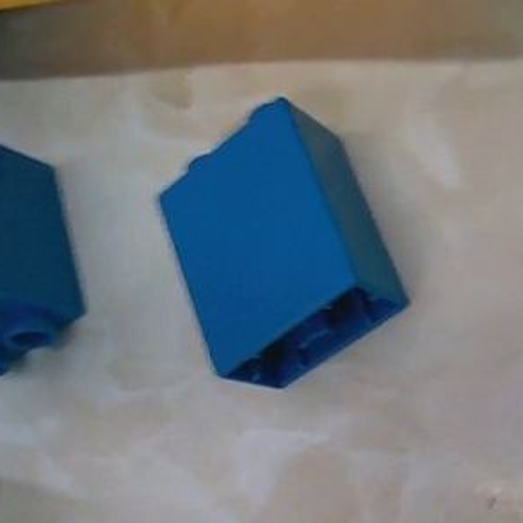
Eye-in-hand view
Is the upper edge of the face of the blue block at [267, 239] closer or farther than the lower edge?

farther

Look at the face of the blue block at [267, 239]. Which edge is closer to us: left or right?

the right edge

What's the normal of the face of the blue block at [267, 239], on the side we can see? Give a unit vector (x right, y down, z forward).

x=-0.68, y=-0.26, z=-0.69

